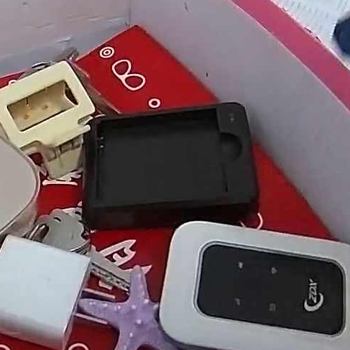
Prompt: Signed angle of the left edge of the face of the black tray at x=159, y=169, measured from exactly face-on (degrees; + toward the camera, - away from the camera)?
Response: -7

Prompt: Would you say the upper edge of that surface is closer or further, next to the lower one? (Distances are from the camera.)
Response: further

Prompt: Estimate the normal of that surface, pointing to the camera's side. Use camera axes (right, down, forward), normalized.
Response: [-0.07, -0.59, -0.80]

